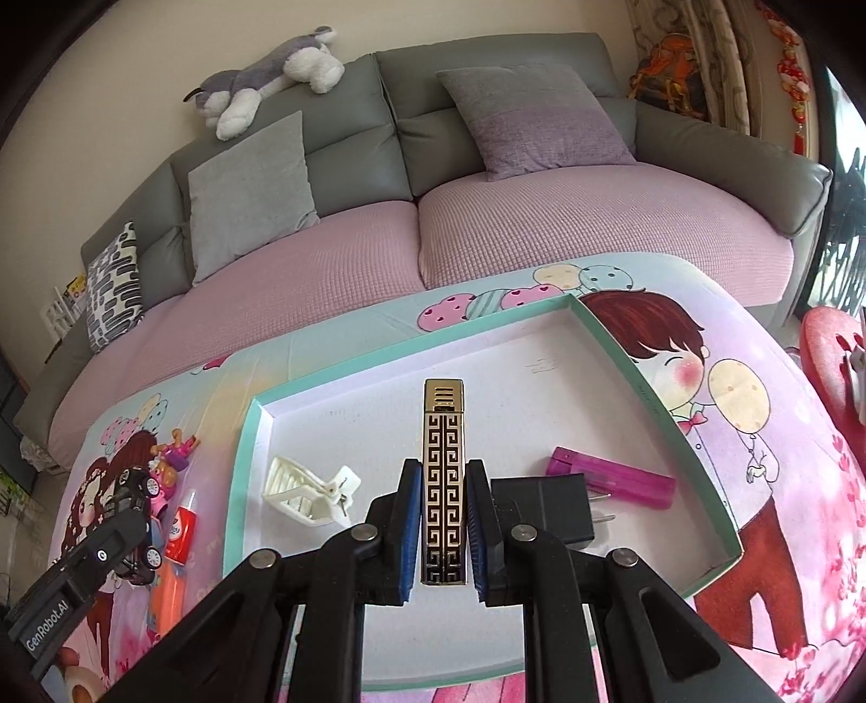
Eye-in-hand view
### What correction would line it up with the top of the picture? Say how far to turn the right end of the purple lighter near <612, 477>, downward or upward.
turn it up by 21°

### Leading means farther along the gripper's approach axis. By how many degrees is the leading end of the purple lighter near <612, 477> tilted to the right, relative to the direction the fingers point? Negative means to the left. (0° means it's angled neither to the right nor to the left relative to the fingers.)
-57

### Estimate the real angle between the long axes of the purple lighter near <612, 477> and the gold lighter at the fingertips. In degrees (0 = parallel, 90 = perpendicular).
59°

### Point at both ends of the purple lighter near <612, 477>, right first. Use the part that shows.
<673, 500> and <552, 454>

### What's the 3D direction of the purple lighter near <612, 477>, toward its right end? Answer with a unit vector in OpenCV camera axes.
x=0.82, y=0.26, z=-0.51

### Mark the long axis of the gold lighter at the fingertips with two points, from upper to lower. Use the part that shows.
<443, 379> and <442, 584>

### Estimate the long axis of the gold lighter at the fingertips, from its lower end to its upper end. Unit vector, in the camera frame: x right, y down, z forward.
x=0.02, y=-0.78, z=0.63

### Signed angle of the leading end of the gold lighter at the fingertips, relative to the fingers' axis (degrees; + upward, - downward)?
42

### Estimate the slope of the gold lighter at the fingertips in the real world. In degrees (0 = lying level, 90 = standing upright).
7°

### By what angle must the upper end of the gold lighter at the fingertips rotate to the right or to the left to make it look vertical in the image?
0°

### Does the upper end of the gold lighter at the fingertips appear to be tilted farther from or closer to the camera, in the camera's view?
farther

